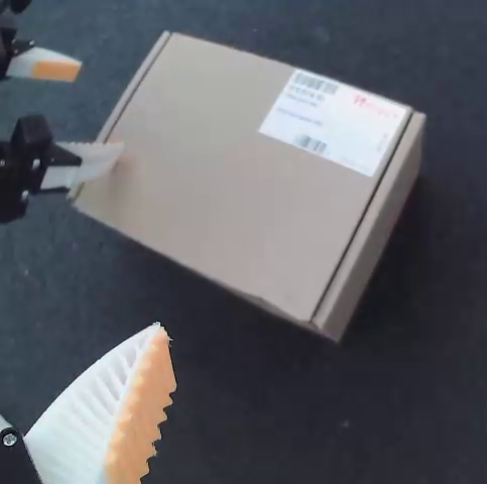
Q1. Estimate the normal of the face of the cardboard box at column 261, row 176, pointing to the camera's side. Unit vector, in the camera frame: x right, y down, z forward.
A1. [-0.28, -0.25, -0.93]

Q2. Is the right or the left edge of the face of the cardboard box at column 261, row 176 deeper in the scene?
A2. The left edge.

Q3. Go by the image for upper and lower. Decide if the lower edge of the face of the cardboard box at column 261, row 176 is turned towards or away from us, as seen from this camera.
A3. Towards us.

